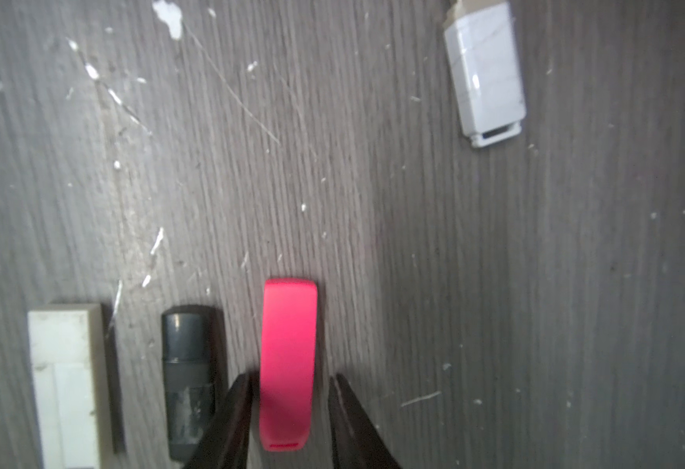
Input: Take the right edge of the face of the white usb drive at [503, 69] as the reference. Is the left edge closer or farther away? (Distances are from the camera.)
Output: Closer.
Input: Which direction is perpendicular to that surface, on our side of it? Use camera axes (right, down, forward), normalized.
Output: [0.10, 0.19, -0.98]
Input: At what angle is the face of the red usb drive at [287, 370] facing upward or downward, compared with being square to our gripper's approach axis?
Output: 20 degrees upward.
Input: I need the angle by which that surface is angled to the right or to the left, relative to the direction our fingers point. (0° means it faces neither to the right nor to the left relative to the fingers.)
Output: 4 degrees to the right.
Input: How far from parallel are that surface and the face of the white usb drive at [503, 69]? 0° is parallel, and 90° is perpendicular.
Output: 9 degrees.
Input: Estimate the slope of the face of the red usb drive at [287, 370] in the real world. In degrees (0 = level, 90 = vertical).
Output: 1 degree.
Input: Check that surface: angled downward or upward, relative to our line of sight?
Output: Downward.
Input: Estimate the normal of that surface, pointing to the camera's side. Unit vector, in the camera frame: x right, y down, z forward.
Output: [0.23, 0.11, -0.97]
